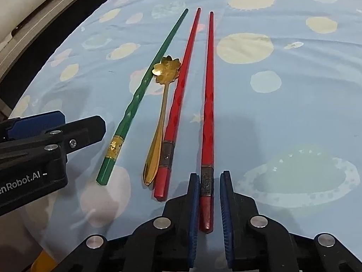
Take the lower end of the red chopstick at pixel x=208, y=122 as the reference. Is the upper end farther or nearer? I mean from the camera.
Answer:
Farther.
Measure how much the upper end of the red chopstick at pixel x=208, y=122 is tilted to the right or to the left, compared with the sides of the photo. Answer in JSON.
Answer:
{"direction": "right", "degrees": 1}
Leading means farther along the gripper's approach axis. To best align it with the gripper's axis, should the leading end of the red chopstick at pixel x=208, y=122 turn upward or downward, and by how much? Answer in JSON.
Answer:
{"turn": "down", "degrees": 41}
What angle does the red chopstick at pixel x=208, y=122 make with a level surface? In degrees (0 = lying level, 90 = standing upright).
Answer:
1°.
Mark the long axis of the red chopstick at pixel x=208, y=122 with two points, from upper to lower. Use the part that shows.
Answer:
x=211, y=11 and x=205, y=233
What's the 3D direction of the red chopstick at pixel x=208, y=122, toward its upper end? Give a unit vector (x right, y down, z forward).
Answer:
[0.09, -0.85, 0.52]
